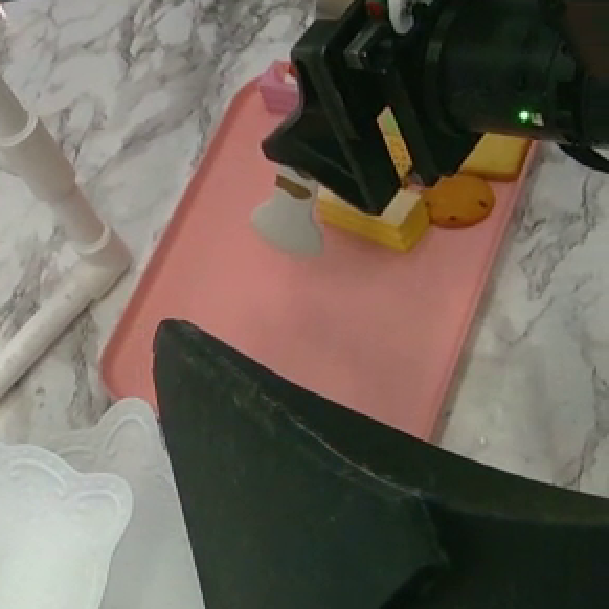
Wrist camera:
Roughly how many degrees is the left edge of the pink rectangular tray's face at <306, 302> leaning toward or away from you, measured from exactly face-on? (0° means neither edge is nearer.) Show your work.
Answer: Normal (right, down, forward): (-0.23, -0.49, -0.84)
Result: away by 15°
